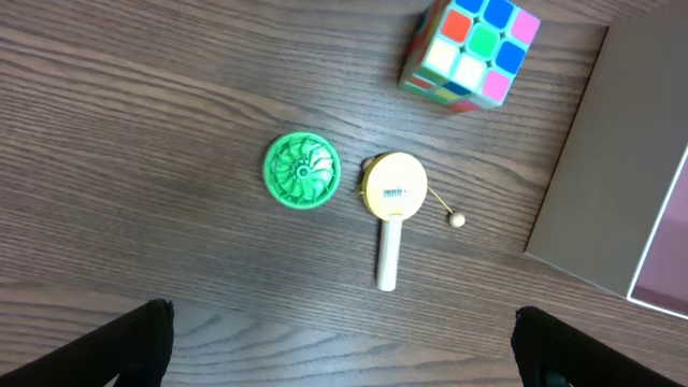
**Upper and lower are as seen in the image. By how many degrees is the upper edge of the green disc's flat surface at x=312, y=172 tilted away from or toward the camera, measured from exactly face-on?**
4° toward

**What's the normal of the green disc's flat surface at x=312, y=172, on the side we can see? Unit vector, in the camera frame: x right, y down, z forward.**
[0.15, 0.13, -0.98]

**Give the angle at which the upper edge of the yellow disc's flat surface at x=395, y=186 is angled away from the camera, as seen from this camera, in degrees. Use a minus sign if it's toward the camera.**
-8

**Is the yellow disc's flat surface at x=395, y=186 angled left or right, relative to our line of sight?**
right

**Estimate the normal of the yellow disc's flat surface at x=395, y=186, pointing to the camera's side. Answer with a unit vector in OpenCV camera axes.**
[0.29, 0.15, -0.95]

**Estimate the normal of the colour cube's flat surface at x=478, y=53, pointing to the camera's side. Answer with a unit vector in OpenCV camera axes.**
[0.12, 0.13, -0.98]

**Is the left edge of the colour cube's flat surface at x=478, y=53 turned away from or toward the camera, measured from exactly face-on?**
toward

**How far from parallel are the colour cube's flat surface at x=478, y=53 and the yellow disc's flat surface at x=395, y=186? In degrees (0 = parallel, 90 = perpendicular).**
10°

